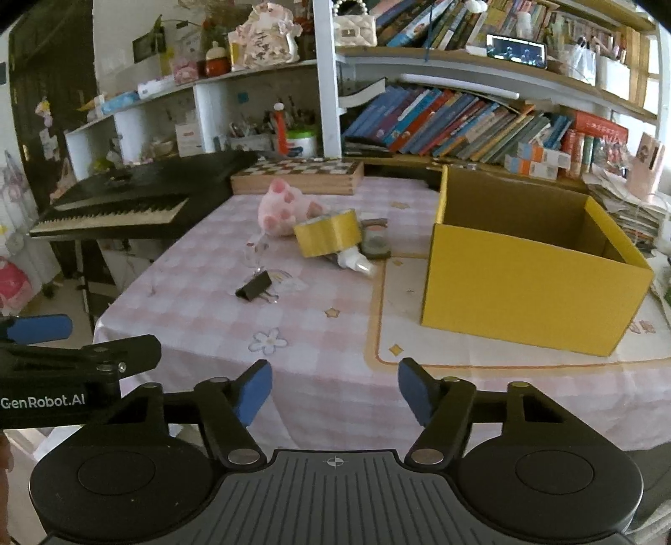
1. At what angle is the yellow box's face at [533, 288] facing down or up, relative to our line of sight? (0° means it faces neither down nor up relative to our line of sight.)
Down by 37°
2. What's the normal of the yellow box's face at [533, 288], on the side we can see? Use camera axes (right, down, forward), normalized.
x=-0.30, y=0.56, z=-0.77
